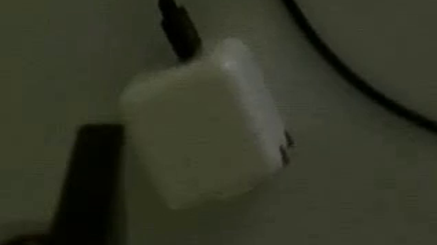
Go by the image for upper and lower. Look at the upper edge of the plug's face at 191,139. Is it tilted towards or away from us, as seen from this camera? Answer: Towards
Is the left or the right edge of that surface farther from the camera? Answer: Left
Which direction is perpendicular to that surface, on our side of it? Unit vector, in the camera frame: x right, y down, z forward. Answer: [-0.20, 0.33, -0.92]
